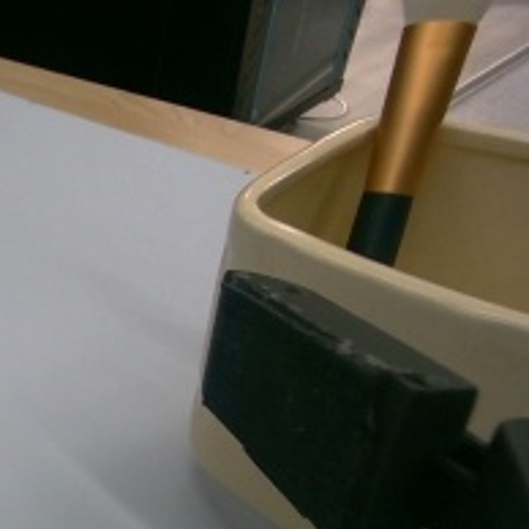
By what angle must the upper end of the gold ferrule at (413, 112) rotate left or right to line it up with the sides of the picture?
Turn it 20° left
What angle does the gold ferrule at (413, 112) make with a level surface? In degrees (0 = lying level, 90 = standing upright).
56°
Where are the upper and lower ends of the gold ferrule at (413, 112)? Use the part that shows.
(446, 22) and (383, 191)
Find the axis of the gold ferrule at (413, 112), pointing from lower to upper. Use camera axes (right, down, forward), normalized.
x=0.26, y=-0.97, z=-0.02
